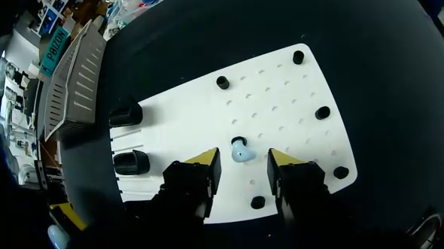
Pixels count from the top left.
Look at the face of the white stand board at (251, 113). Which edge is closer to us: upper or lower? Lower
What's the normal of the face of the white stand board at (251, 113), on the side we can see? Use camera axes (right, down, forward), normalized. (-0.30, -0.10, -0.95)
